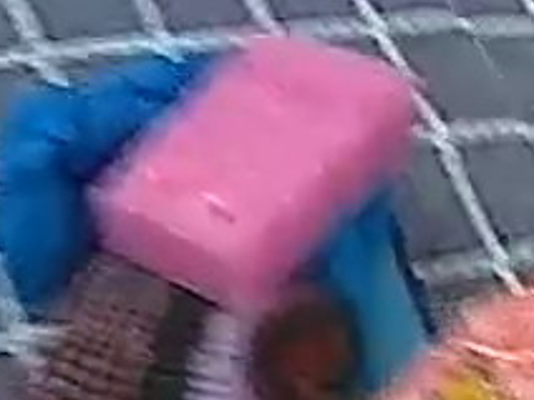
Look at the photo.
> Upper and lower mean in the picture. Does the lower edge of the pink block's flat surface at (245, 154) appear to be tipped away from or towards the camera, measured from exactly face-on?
towards the camera
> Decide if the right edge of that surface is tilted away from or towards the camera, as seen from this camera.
towards the camera
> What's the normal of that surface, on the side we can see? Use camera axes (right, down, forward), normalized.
[-0.12, -0.69, -0.71]
